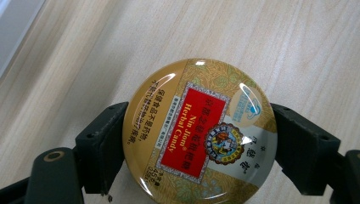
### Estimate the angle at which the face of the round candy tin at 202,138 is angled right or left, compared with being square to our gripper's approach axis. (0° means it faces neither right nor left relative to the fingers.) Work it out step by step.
Normal (right, down, forward): [-0.01, -0.08, -1.00]
Fingers: [0.00, -0.30, 0.95]
Result: 0 degrees

